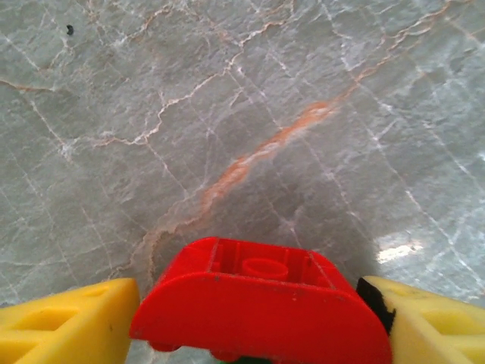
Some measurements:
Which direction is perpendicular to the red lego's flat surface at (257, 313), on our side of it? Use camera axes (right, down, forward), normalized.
[-0.01, 0.04, -1.00]
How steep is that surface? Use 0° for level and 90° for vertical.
1°
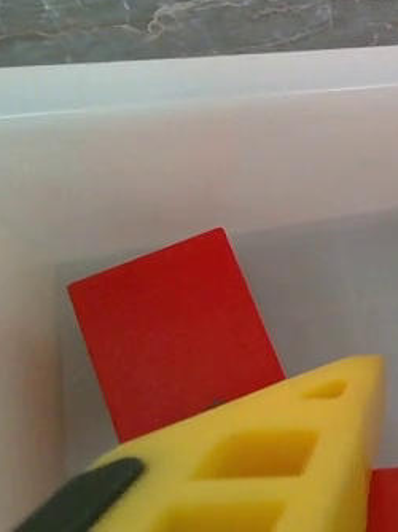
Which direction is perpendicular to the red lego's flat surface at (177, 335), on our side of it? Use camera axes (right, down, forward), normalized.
[-0.09, -0.24, -0.97]
